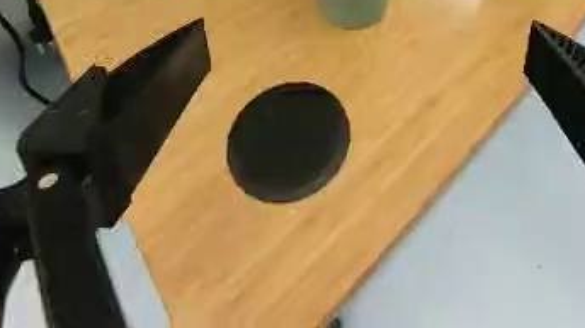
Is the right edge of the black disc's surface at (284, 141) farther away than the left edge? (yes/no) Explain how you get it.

Normal (right, down, forward): x=-0.13, y=-0.42, z=-0.90
Result: no

